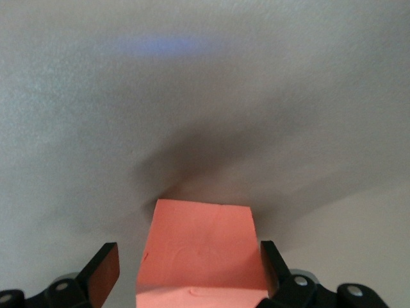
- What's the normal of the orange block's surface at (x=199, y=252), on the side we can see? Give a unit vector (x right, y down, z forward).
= [0.11, -0.84, -0.52]
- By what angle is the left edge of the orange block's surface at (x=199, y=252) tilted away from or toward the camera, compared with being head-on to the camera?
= toward by 7°
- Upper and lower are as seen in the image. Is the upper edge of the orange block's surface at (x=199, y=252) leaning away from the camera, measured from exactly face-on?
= yes
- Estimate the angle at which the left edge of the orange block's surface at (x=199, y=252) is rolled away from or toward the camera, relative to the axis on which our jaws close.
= toward by 7°
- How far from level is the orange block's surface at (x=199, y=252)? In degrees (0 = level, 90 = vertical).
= 87°
